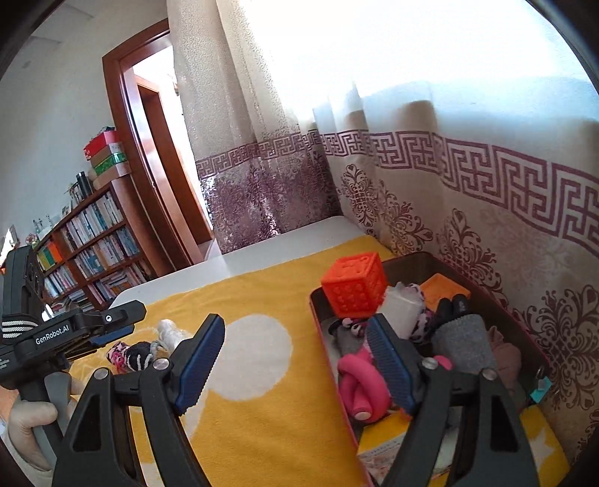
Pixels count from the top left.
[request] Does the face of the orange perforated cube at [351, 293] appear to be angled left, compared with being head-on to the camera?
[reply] yes
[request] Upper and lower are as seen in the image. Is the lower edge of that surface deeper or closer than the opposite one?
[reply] deeper
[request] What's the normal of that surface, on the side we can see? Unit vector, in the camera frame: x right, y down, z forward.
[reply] [-0.50, 0.36, -0.79]
